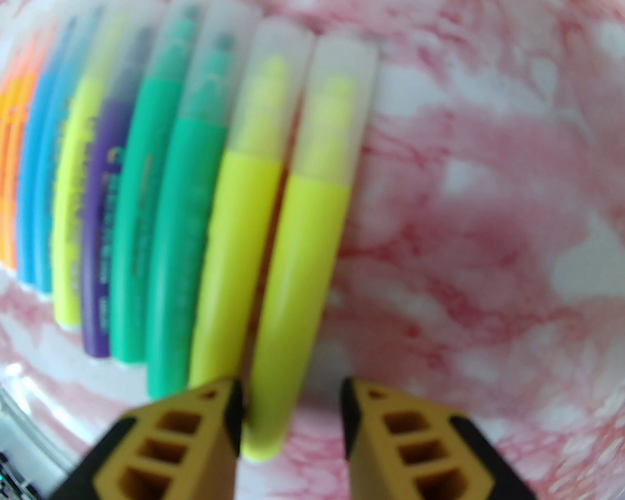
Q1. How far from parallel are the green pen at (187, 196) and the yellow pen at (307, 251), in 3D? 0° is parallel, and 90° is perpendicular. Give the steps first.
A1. Ends: upper (237, 0); lower (170, 400)
Axis, lower to upper (right, down, forward): (0.20, -0.96, -0.17)
Other ends: upper (354, 37); lower (255, 460)
Other axis, lower to upper: (0.23, -0.96, -0.14)
Result: 2 degrees

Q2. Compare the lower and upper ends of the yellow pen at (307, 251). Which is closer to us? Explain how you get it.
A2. Ends: upper (354, 37); lower (255, 460)
Axis, lower to upper (right, down, forward): (0.23, -0.96, -0.14)
Result: the upper end

